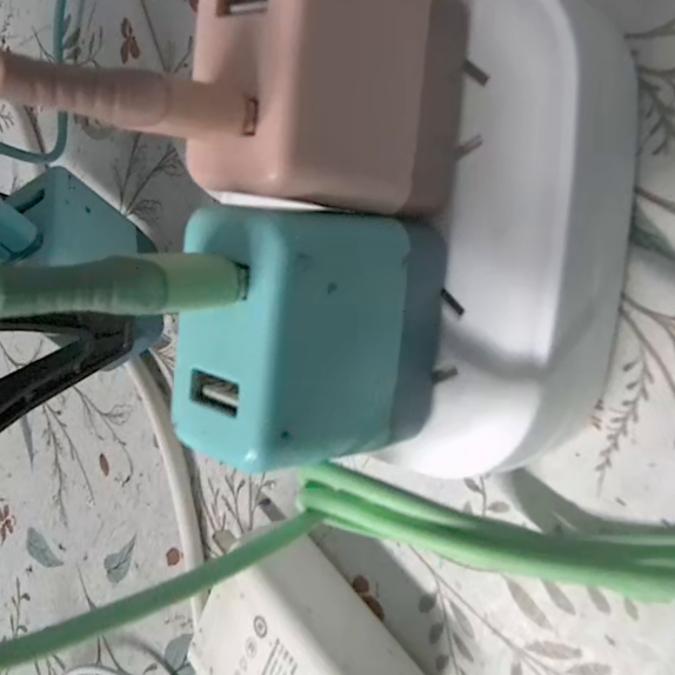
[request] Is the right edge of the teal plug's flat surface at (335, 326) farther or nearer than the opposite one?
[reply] farther
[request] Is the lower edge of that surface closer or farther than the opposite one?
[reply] farther
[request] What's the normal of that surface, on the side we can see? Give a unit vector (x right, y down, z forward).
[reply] (0.73, 0.16, -0.67)
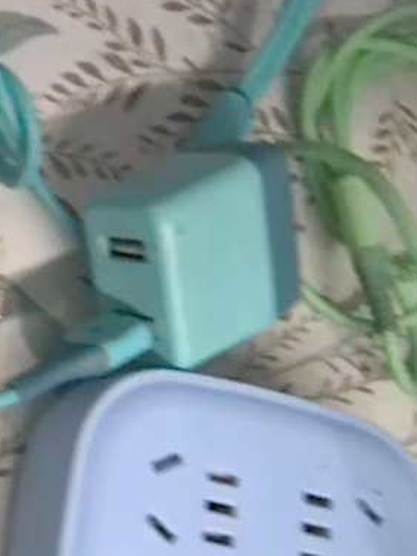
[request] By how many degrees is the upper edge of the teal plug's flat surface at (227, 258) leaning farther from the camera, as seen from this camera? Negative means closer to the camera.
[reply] -7
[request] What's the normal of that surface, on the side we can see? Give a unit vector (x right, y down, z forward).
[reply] (0.75, 0.09, -0.65)
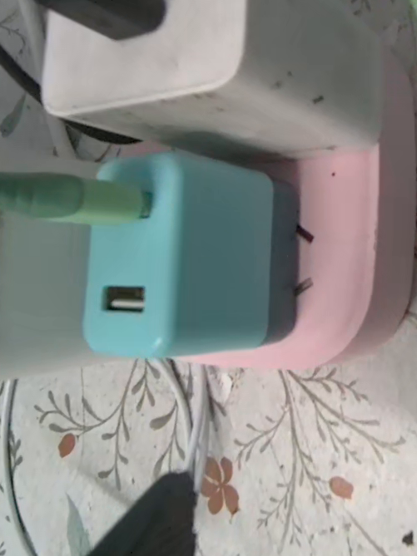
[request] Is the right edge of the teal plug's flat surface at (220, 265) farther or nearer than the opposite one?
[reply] farther
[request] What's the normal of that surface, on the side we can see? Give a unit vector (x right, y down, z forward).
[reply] (0.70, 0.03, -0.71)
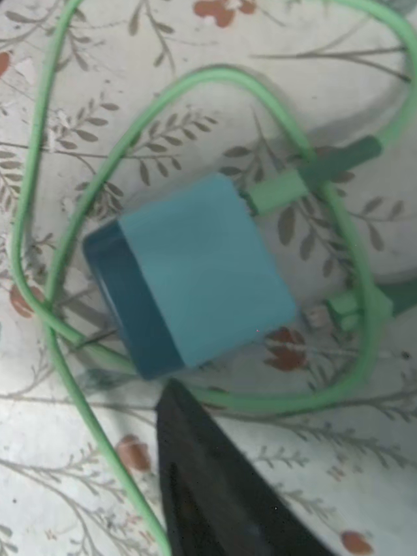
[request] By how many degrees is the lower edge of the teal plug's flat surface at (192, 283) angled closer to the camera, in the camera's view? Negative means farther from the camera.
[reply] -7
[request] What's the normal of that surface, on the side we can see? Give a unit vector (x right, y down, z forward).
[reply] (0.13, 0.11, -0.99)
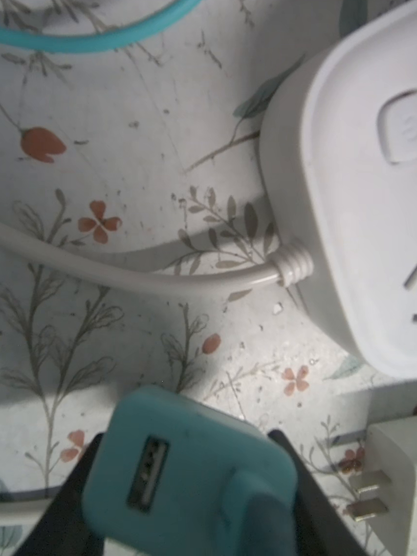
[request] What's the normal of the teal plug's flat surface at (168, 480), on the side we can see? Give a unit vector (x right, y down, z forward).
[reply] (0.05, -0.27, -0.96)
